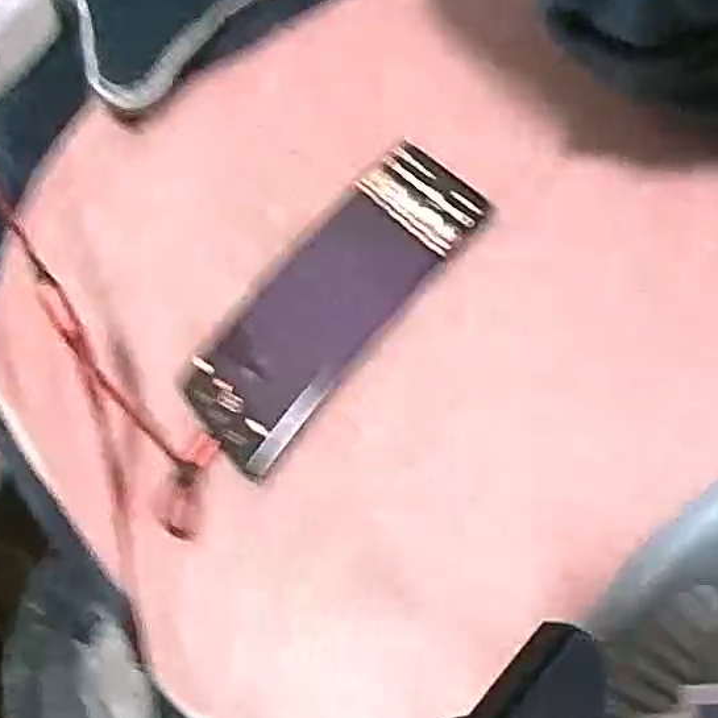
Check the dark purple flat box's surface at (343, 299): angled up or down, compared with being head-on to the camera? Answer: up
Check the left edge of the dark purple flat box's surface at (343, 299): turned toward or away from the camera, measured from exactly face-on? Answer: away
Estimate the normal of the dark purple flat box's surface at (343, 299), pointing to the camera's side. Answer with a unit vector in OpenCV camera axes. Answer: [-0.39, -0.45, -0.80]
